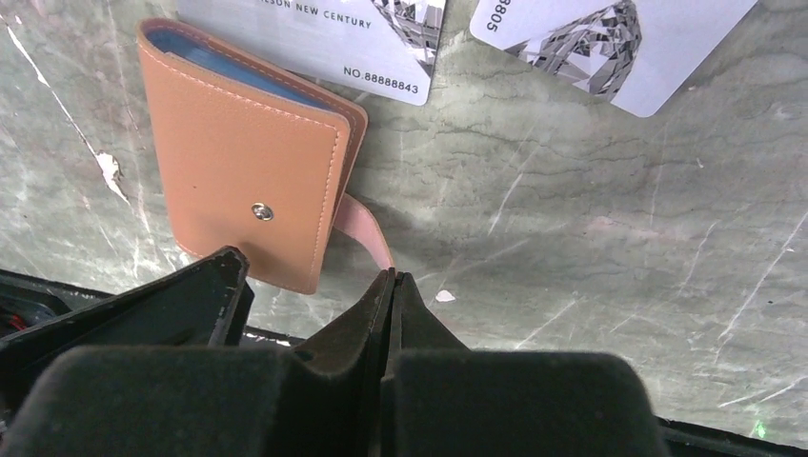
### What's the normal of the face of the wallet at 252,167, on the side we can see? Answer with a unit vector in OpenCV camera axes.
x=-0.25, y=0.68, z=-0.69

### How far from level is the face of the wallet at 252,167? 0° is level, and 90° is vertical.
1°

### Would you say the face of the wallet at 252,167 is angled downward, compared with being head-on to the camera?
Yes

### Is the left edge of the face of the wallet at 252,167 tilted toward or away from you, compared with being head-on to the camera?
Away

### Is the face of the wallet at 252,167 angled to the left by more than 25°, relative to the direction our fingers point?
No

